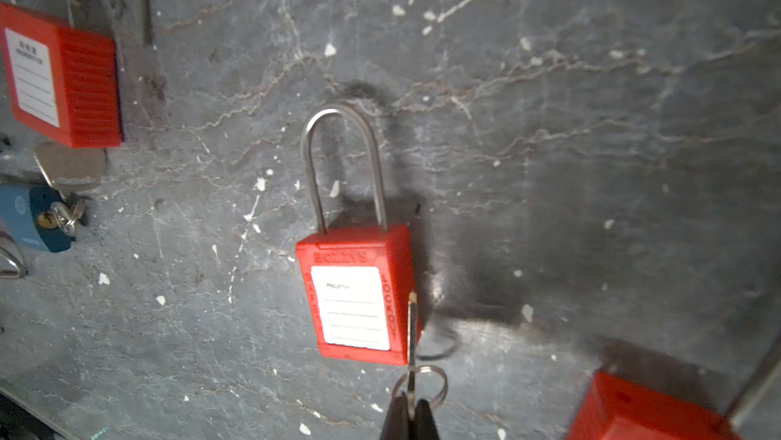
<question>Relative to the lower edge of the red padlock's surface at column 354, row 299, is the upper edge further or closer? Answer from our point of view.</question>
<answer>closer</answer>
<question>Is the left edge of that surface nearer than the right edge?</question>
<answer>no</answer>
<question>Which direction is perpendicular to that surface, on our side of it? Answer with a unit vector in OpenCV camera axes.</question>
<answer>[-0.37, 0.26, -0.89]</answer>
